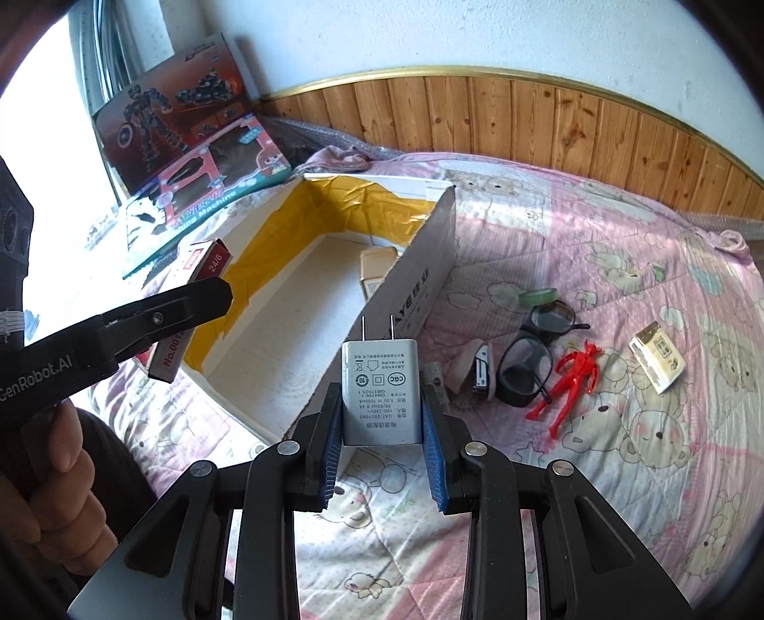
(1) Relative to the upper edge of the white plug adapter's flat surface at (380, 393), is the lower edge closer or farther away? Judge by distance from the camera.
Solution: closer
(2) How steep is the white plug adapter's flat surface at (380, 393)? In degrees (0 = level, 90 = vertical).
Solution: 18°
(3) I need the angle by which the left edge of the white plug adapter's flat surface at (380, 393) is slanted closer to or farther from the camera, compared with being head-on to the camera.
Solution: farther by 2°
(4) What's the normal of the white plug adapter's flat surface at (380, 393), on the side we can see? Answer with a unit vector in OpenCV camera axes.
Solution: (-0.02, -0.41, -0.91)
